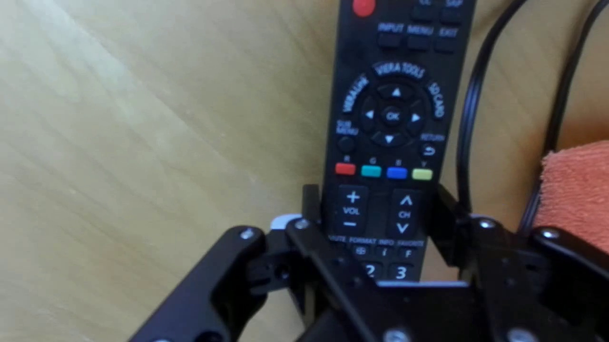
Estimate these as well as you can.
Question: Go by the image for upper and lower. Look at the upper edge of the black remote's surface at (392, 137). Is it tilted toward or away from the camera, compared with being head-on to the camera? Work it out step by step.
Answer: Normal (right, down, forward): x=-0.06, y=0.30, z=-0.95
Result: Toward.

